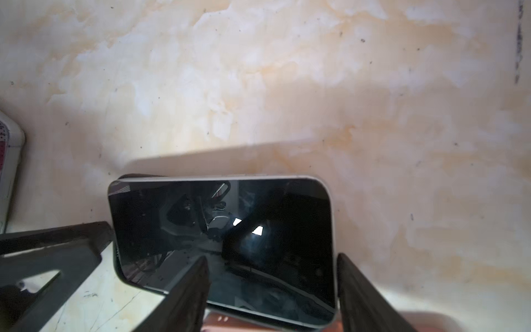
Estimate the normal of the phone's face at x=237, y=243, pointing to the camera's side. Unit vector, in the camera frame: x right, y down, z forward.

[-0.28, 0.13, -0.95]

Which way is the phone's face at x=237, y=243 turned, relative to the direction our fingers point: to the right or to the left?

left

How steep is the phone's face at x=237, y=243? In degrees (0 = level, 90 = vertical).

5 degrees

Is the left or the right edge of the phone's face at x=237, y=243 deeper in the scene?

left

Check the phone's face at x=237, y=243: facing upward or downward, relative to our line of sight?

down

